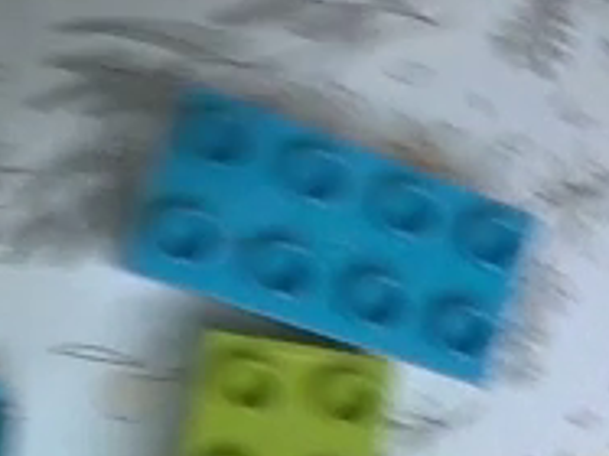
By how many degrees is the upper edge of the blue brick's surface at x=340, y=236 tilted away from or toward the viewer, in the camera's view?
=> Away by 3°.
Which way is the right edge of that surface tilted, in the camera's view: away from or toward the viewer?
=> Away.
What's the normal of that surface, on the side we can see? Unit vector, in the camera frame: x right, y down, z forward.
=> (0.18, -0.06, -0.98)
